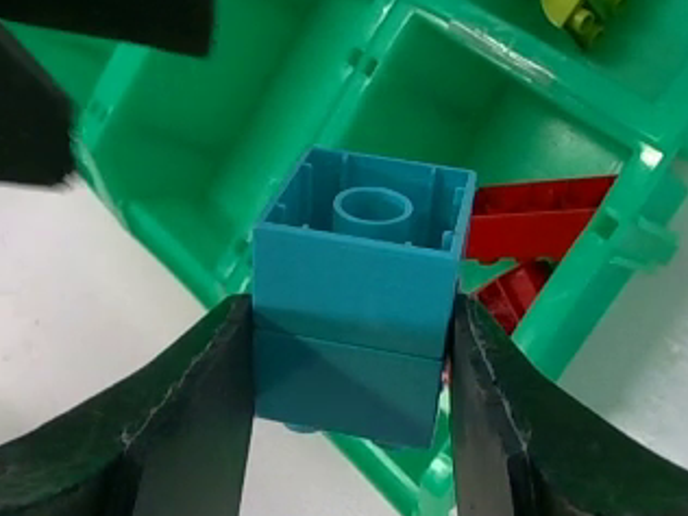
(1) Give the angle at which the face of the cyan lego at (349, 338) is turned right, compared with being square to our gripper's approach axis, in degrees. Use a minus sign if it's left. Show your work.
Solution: Normal (right, down, forward): x=-0.19, y=0.48, z=-0.86
Fingers: x=0.04, y=-0.80, z=0.60
Result: -9
